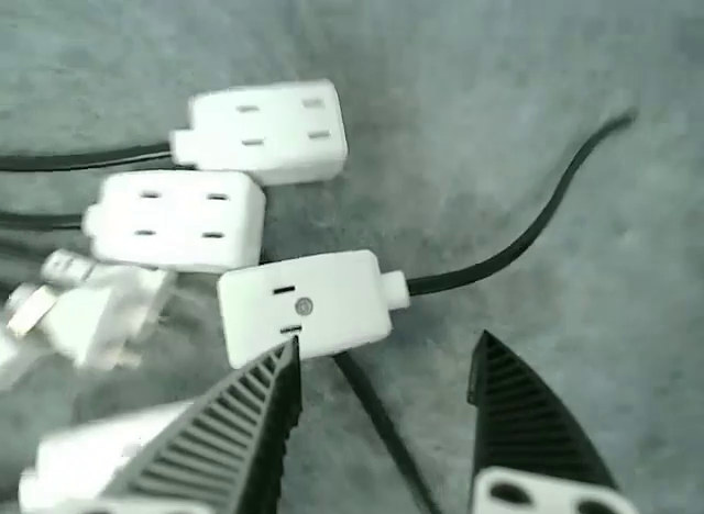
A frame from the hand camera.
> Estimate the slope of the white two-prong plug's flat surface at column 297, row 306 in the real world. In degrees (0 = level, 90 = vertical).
3 degrees
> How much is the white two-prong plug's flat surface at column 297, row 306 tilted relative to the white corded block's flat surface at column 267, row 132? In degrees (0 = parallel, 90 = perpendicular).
5 degrees
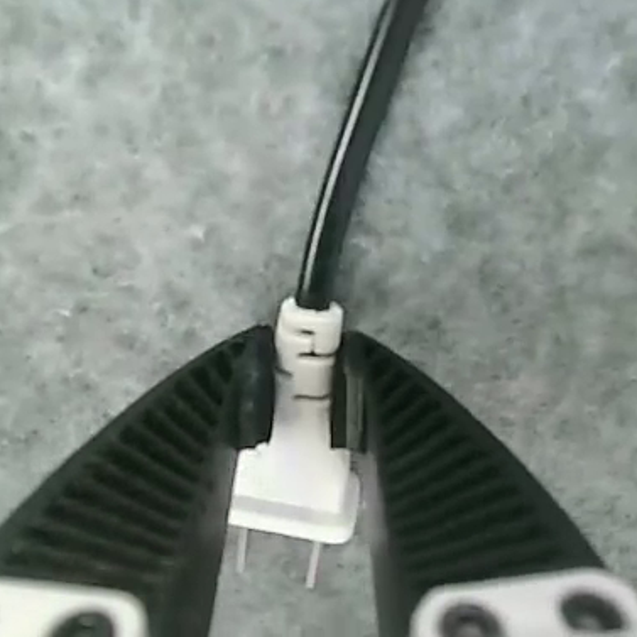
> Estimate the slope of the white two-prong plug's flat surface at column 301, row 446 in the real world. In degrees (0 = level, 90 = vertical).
3 degrees
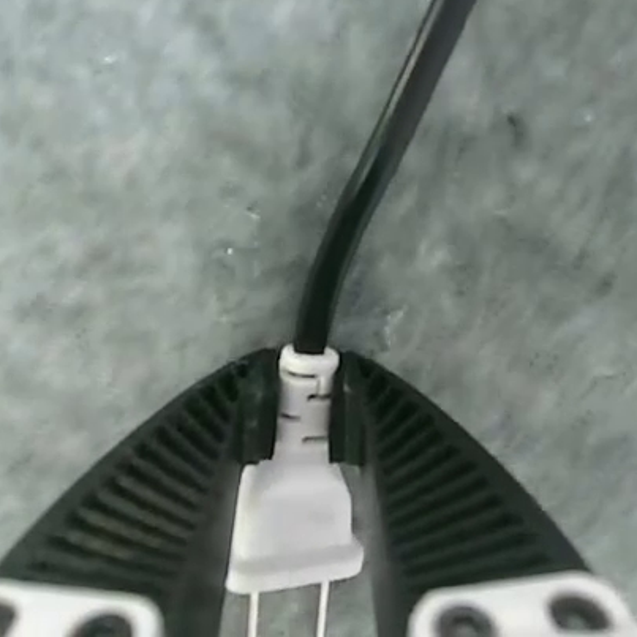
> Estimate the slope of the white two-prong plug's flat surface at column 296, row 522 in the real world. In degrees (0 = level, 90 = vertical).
14 degrees
